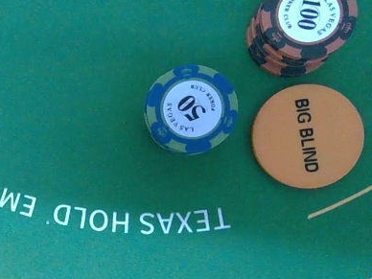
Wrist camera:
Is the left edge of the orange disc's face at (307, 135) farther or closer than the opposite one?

closer

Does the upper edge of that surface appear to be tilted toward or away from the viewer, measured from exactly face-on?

away

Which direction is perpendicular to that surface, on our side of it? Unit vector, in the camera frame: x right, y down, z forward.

x=0.18, y=-0.14, z=-0.97

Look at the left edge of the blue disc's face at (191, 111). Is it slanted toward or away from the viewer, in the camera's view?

toward

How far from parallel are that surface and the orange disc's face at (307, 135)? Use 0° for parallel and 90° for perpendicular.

1°

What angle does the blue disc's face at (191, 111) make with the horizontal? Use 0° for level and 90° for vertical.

1°

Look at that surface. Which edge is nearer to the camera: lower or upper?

lower

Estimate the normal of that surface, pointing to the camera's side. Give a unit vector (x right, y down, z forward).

x=0.17, y=-0.15, z=-0.97

